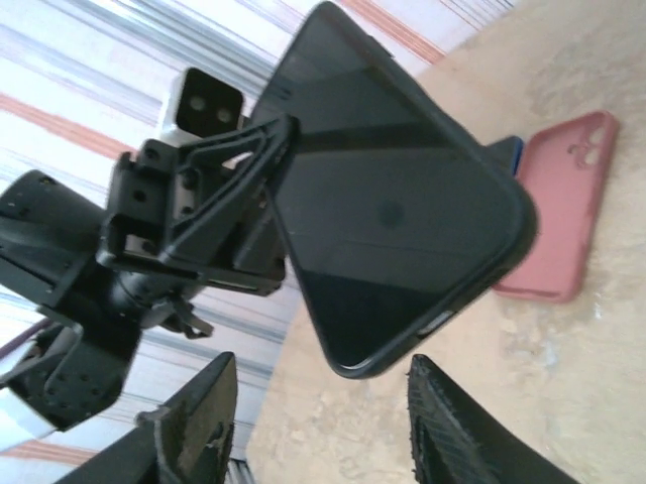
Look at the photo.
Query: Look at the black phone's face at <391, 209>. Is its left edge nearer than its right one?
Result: No
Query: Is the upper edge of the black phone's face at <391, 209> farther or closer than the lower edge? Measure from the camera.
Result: Farther
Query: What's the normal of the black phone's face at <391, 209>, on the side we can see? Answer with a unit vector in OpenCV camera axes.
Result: x=-0.75, y=-0.21, z=-0.63
